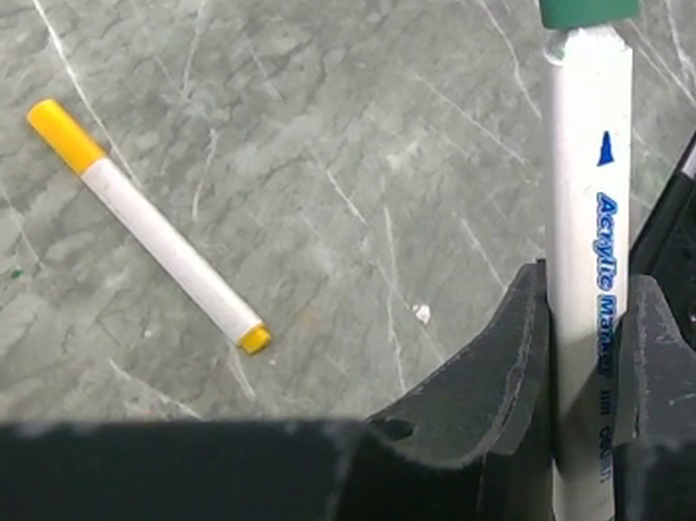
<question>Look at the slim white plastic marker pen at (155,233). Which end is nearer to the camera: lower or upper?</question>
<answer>lower</answer>
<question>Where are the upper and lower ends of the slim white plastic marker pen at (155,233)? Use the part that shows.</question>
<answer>(35,104) and (262,349)</answer>
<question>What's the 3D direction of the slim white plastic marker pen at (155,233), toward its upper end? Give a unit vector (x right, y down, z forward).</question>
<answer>x=-0.65, y=-0.75, z=0.12</answer>
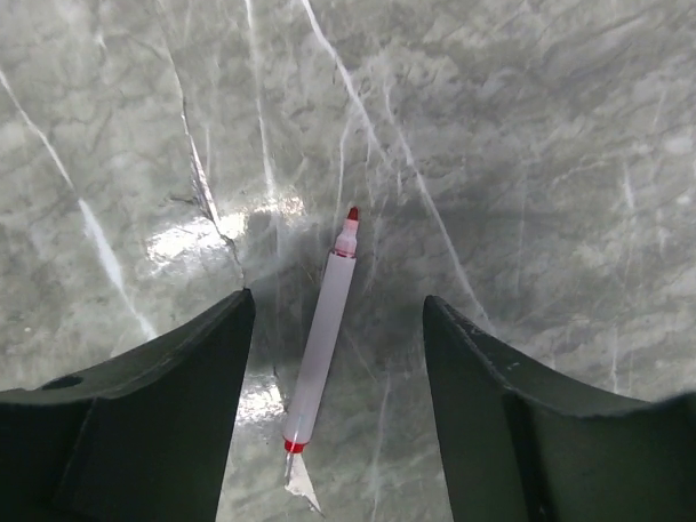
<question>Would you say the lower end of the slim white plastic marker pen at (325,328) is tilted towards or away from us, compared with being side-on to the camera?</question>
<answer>away</answer>
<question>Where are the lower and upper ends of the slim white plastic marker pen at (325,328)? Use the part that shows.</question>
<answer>(290,460) and (356,207)</answer>
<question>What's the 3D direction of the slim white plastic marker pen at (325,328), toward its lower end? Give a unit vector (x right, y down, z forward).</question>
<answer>x=-0.25, y=0.96, z=0.12</answer>
